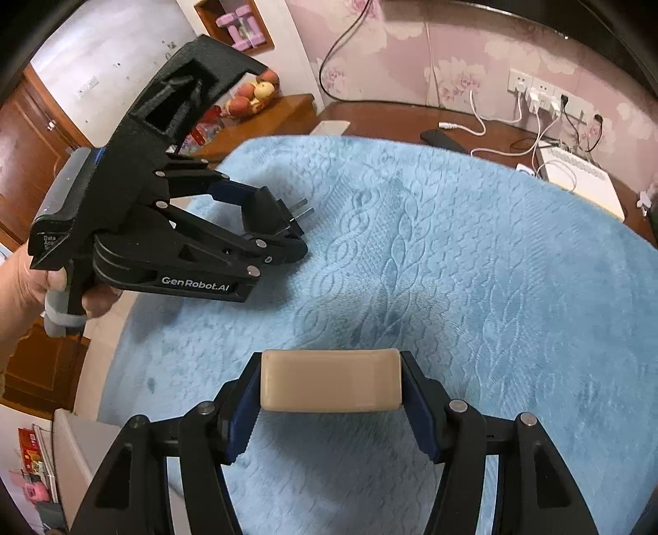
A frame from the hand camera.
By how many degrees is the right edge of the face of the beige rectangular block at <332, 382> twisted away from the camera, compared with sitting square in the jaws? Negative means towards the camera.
0
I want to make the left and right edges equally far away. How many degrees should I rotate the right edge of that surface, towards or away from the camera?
0 degrees
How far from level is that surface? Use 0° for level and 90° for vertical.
16 degrees
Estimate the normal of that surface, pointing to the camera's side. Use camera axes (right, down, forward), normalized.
[-0.02, -0.37, -0.93]
